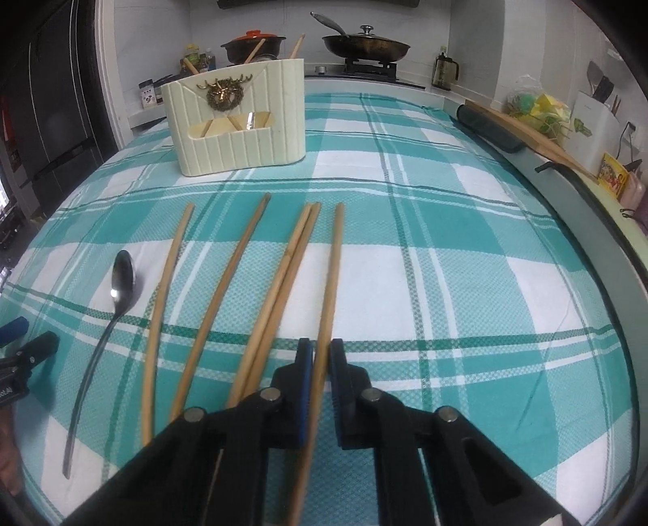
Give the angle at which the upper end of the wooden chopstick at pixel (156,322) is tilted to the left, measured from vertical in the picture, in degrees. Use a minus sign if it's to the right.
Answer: -10
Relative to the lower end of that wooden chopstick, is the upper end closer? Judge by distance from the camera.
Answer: no
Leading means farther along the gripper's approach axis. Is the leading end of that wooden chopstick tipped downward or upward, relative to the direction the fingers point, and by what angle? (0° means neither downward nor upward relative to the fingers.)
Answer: 36° upward
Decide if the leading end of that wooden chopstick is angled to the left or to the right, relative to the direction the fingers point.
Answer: to the left
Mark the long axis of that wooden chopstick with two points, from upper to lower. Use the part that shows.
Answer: (191,202) and (147,446)
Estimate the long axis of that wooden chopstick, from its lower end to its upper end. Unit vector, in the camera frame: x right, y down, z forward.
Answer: x=-0.19, y=-0.72, z=0.67
